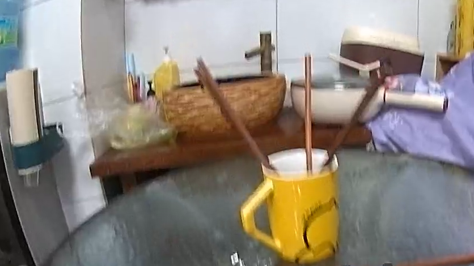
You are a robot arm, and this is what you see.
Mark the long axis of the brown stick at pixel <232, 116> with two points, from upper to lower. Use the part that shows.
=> <194, 62> and <271, 169>
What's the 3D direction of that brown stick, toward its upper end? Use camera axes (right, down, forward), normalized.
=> [-0.60, -0.80, 0.02]
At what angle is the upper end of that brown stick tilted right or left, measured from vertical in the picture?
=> 35° left.
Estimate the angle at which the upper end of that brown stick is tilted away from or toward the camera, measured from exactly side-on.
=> 4° away from the camera.
